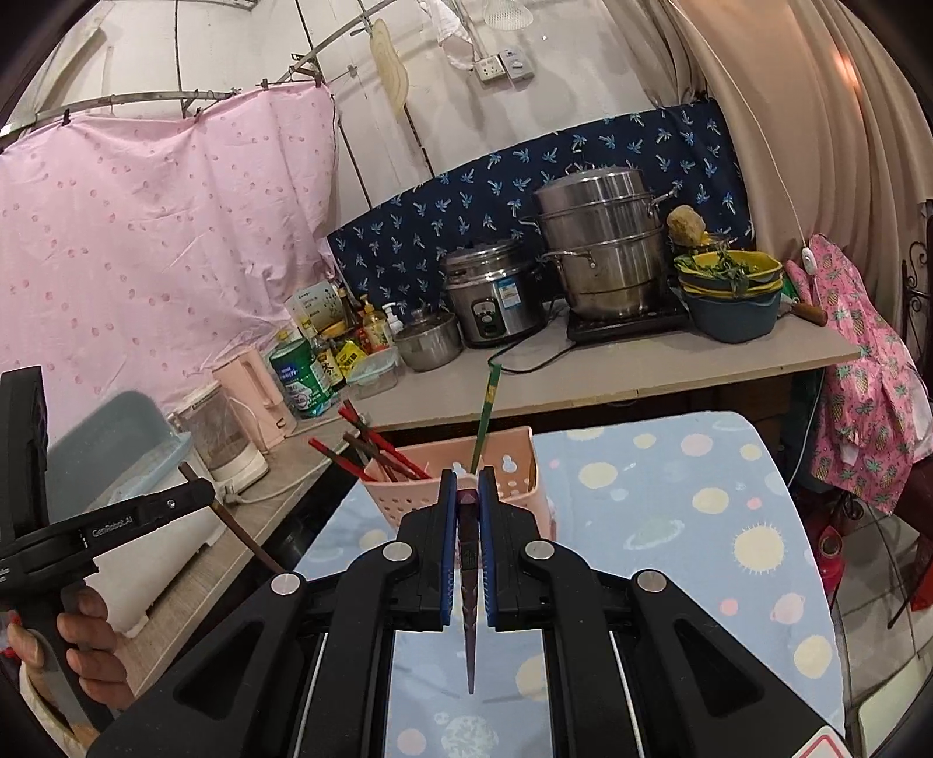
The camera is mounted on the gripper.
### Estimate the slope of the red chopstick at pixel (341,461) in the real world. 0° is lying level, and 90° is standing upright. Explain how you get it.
Ends: left (309,439); right (374,482)
Axis, right to left (right, down, forward): x=-0.58, y=-0.60, z=-0.54
Up: x=-0.31, y=-0.87, z=-0.38
Result: 66°

